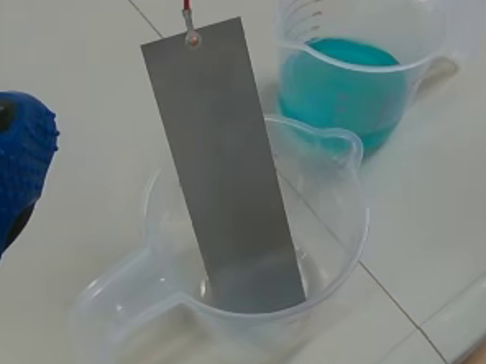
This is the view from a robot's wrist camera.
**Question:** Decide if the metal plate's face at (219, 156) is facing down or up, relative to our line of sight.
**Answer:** down

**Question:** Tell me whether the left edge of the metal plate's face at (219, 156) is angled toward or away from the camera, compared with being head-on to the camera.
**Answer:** toward

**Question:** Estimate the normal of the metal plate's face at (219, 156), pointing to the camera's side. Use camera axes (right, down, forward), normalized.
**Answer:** [0.37, 0.36, -0.85]

